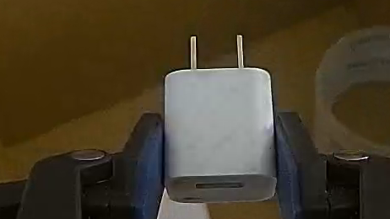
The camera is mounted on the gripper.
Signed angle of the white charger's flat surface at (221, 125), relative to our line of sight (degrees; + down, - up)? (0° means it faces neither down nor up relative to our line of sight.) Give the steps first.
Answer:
Normal (right, down, forward): [-0.11, -0.43, -0.90]
Result: -24
